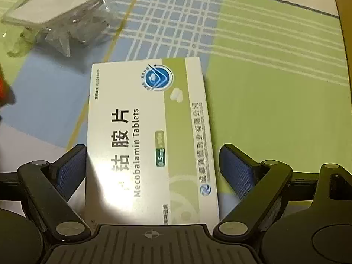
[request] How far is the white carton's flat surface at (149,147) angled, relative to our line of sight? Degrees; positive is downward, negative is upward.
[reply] -16
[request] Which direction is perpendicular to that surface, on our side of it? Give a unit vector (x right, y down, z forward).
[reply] (0.00, -0.33, -0.95)
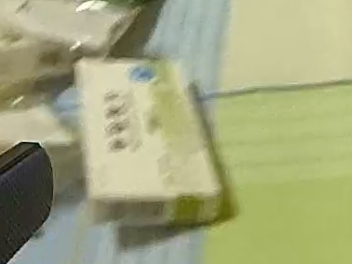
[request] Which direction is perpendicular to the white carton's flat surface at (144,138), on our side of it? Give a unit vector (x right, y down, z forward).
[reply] (0.12, -0.72, -0.68)
